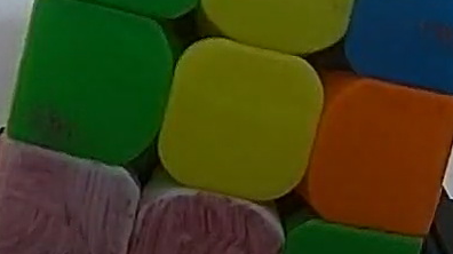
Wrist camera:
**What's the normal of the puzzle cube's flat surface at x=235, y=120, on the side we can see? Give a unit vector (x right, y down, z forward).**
[0.06, 0.19, -0.98]

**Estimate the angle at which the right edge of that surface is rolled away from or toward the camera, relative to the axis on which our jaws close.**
1° away from the camera.

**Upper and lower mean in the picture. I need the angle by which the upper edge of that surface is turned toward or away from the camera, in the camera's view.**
10° toward the camera.

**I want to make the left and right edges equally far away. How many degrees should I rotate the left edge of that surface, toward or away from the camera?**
Turn it 4° away from the camera.

